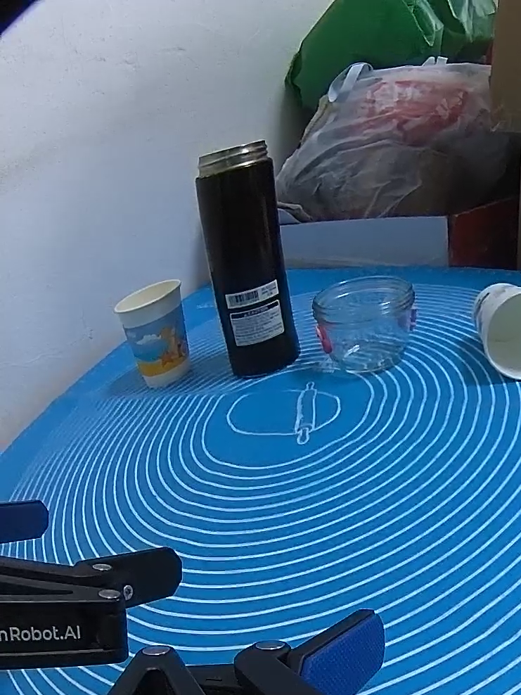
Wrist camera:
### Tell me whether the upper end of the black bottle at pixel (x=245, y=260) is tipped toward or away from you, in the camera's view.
Toward.

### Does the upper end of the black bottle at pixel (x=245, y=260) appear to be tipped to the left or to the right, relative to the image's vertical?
Left.

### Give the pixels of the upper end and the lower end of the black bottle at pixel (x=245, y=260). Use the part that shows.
(x=229, y=148) and (x=270, y=372)

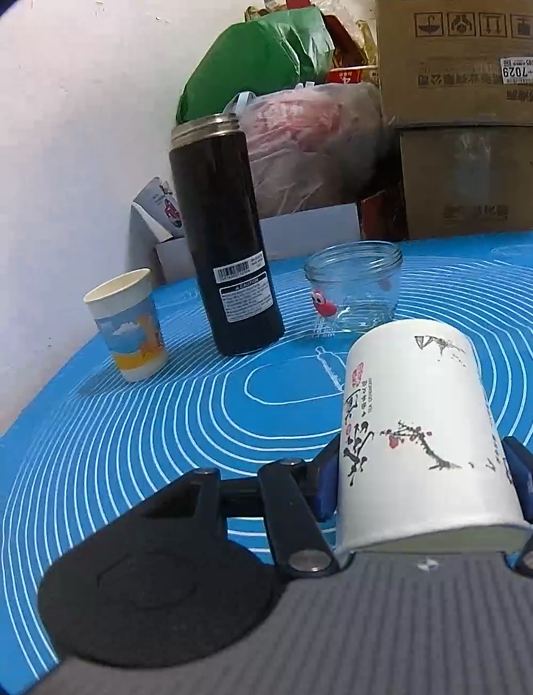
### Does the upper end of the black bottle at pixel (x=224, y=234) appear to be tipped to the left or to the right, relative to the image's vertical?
Left.

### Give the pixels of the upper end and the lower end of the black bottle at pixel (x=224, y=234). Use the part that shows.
(x=208, y=116) and (x=252, y=351)

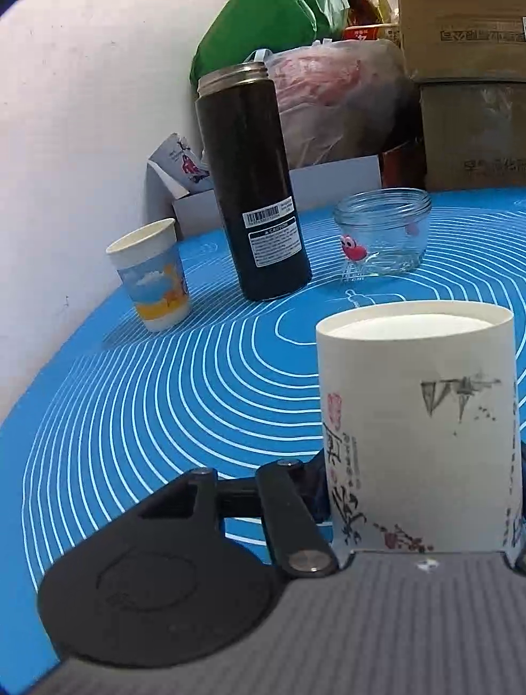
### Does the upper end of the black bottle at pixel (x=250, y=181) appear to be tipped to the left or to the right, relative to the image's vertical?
Left.

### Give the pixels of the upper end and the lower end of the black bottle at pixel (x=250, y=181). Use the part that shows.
(x=230, y=66) and (x=279, y=296)

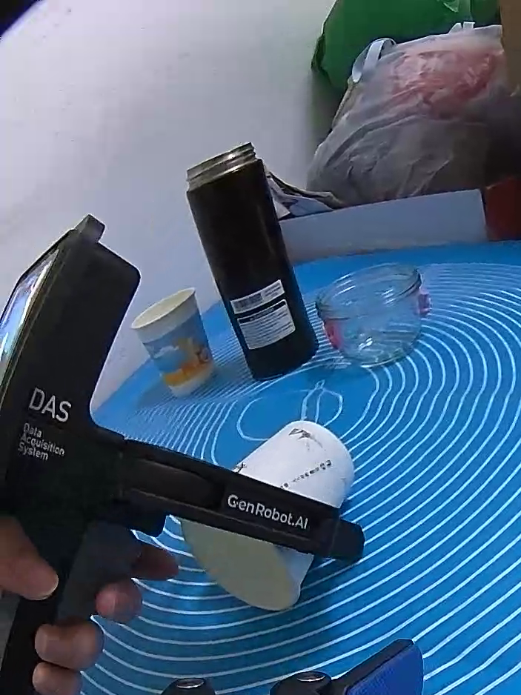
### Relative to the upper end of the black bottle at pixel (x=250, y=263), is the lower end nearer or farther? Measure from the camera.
Farther.

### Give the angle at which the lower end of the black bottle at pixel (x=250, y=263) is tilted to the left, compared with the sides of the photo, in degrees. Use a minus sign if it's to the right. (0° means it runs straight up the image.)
-17

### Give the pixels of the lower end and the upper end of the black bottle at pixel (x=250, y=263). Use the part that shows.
(x=287, y=372) and (x=222, y=153)

